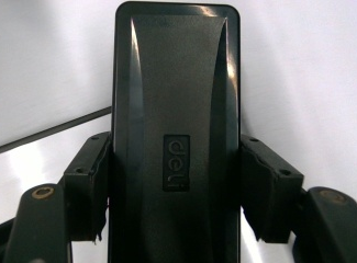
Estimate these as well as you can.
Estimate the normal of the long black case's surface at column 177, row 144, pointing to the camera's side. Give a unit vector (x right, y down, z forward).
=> (0.13, -0.07, -0.99)
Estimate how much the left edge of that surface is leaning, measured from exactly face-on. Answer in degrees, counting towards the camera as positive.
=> 7
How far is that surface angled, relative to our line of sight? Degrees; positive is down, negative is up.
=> -1
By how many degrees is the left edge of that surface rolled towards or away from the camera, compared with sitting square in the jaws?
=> 0°
